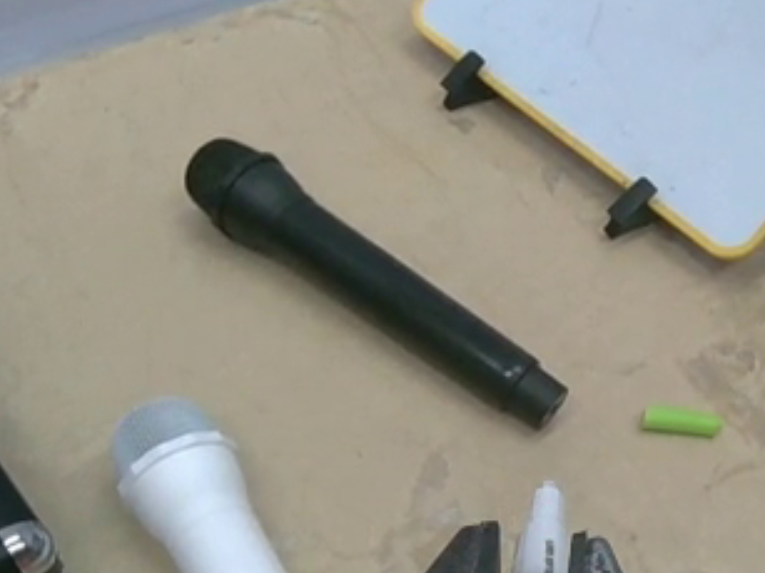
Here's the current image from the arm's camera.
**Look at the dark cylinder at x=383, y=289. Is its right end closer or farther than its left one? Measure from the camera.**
Closer

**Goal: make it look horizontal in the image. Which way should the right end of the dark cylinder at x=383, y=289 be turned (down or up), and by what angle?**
Turn it 35 degrees up

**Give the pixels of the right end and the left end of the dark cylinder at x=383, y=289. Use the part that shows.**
x=556, y=411 and x=193, y=156

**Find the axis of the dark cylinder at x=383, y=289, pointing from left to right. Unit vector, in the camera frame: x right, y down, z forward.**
[0.76, 0.54, -0.37]

